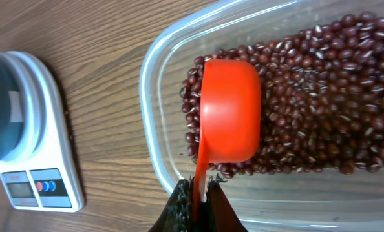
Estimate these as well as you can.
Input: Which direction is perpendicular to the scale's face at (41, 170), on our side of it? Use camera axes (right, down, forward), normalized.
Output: x=-0.42, y=0.21, z=-0.88
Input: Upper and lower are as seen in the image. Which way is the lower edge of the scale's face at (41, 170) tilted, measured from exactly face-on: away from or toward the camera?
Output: Away
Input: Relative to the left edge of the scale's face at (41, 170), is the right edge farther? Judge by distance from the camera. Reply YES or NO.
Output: NO
